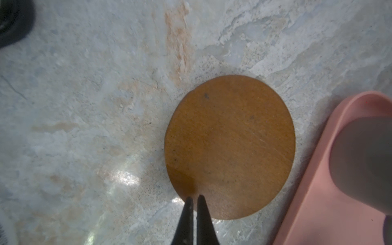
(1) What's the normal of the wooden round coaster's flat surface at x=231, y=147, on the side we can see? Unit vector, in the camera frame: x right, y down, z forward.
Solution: x=0.16, y=0.08, z=-0.98
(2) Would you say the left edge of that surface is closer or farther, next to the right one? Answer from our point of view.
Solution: Closer
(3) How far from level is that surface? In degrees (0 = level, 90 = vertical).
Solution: 1°
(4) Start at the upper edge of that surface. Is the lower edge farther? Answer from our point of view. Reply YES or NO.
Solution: YES
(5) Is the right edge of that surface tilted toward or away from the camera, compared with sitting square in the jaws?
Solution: Away
